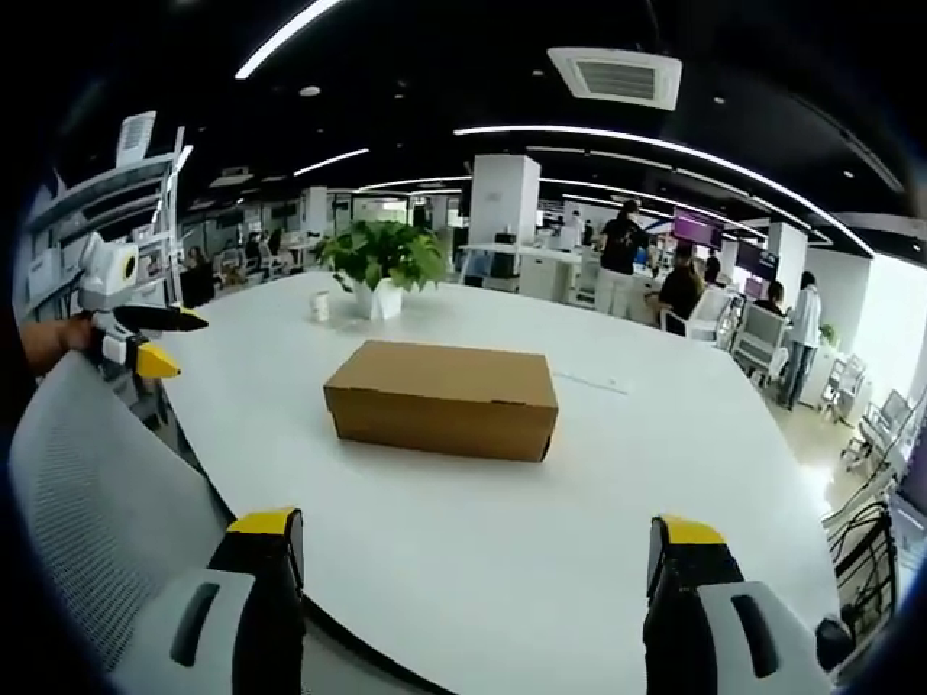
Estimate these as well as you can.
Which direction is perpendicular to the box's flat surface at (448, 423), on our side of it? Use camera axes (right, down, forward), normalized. [-0.12, 0.41, -0.90]
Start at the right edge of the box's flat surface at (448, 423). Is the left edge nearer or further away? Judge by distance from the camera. further away
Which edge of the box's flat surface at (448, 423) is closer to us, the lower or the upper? upper
